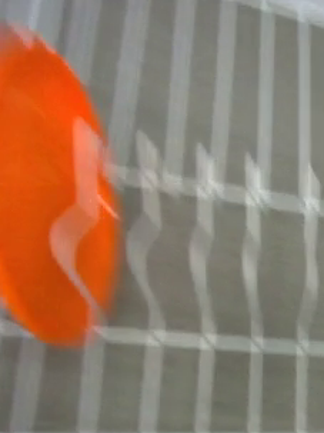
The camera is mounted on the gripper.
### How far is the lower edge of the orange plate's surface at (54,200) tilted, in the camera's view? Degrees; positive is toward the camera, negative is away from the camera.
-7

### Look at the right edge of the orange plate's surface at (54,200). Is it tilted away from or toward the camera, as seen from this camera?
Away.

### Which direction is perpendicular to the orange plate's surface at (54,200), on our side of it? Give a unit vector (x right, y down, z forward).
(0.92, 0.08, -0.38)

